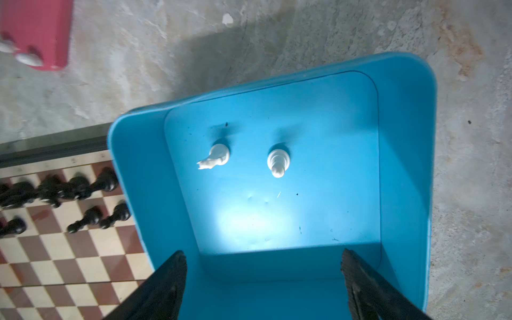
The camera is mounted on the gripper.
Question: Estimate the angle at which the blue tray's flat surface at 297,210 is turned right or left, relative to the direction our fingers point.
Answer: Left by 6°.

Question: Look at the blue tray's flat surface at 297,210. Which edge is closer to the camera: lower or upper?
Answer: Upper.

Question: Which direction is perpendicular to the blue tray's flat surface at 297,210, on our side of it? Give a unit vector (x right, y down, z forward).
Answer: x=-0.13, y=0.27, z=-0.95

